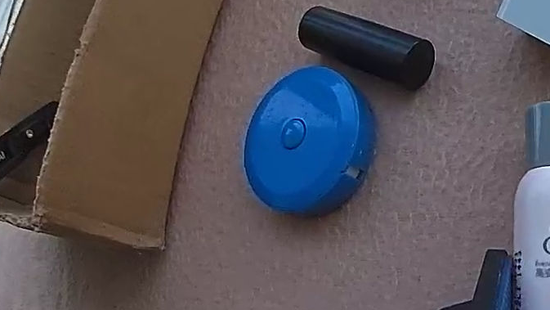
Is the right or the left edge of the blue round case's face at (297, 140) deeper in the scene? Left
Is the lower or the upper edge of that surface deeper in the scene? Upper
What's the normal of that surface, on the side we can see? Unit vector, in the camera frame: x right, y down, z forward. (-0.64, -0.28, -0.72)
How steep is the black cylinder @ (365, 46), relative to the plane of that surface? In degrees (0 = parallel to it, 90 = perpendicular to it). 1 degree
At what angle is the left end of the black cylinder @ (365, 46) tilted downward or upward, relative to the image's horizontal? 21 degrees up
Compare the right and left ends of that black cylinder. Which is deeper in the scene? Left
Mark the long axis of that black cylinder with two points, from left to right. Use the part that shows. (299, 21) and (432, 72)
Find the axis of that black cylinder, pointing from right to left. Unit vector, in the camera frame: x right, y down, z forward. (-0.62, -0.38, 0.69)
